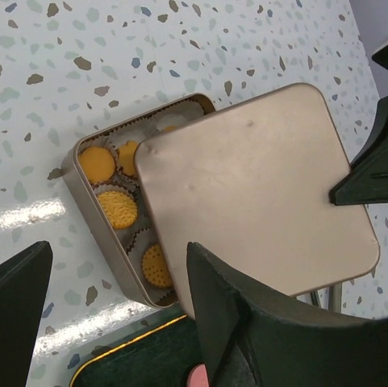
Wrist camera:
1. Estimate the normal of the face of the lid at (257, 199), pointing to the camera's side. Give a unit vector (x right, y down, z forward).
[0.07, -0.07, -1.00]
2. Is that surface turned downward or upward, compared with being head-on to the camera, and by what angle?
3° upward
